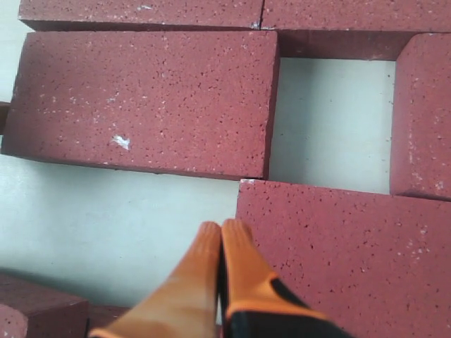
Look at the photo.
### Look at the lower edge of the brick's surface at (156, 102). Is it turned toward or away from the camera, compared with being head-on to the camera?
toward

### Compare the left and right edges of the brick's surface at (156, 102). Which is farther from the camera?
left

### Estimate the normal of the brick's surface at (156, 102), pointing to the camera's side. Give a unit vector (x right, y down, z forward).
[-0.21, -0.13, -0.97]

